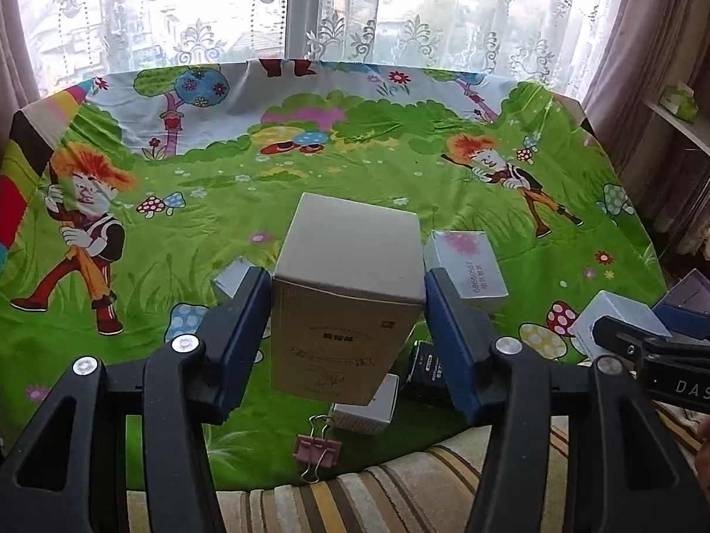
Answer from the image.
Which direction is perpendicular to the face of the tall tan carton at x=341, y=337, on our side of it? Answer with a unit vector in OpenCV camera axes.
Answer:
(-0.06, 0.70, -0.71)
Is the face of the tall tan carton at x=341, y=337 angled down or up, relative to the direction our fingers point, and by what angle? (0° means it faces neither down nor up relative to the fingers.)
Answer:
16 degrees down
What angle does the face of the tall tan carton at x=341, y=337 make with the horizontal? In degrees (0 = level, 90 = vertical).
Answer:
85 degrees
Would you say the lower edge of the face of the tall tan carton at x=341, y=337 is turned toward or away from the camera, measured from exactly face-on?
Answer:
away from the camera
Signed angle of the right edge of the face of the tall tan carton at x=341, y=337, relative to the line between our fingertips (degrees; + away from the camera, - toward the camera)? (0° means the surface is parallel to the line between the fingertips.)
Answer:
-5
